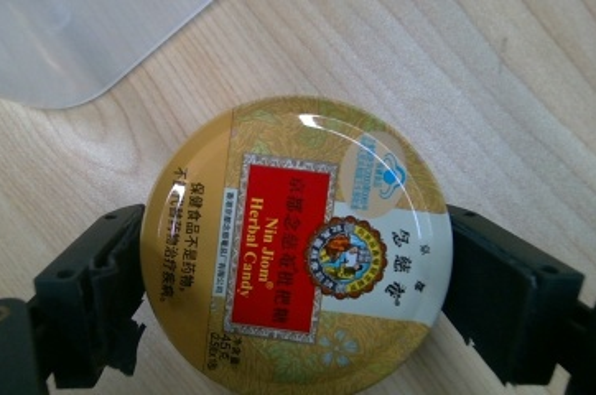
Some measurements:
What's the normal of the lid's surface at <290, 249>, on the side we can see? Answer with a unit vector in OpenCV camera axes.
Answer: [0.05, 0.04, -1.00]
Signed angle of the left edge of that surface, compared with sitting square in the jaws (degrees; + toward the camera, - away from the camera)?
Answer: -4
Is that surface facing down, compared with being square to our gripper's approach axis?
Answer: No
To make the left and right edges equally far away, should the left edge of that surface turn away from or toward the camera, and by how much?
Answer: Turn it away from the camera by 2°
